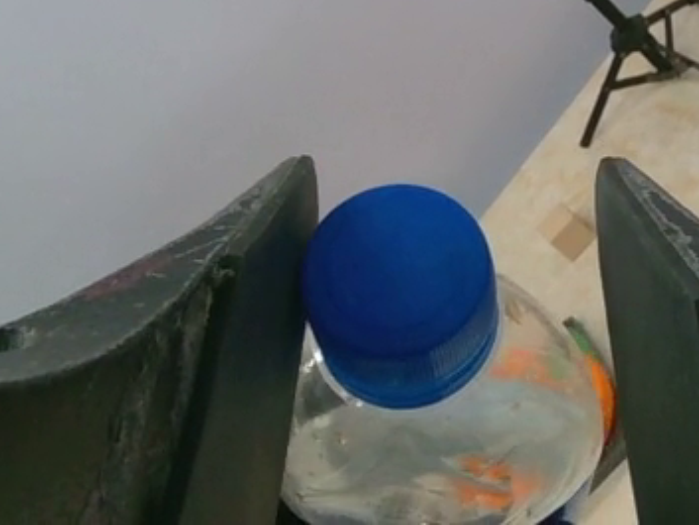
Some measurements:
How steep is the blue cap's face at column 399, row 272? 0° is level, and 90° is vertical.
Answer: 54 degrees
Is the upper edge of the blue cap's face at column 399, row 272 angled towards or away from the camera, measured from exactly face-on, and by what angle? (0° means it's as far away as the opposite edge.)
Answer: 22 degrees away from the camera
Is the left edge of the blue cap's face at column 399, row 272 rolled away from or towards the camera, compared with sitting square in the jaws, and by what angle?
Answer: 7 degrees towards the camera
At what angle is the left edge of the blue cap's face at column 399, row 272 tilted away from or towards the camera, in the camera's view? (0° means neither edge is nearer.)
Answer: 3 degrees towards the camera
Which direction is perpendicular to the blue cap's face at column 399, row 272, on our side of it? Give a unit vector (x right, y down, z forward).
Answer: x=0.00, y=-0.39, z=-0.92
